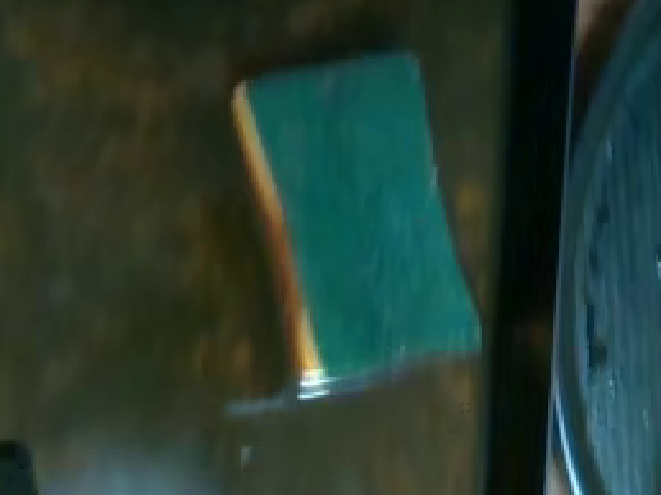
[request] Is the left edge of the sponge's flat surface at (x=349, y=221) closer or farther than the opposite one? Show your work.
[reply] Normal (right, down, forward): [0.14, 0.00, -0.99]
Result: Closer.
